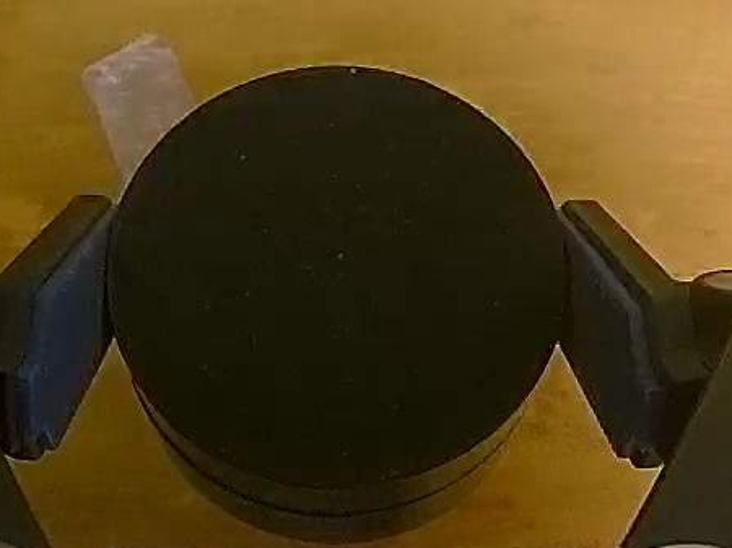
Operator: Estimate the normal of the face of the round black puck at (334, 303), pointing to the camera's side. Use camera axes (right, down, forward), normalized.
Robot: x=-0.01, y=-0.43, z=-0.90
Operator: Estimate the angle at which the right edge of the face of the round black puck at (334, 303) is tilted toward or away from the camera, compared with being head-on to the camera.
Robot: Toward by 2°.
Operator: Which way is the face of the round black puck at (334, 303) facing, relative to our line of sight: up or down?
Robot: Up.
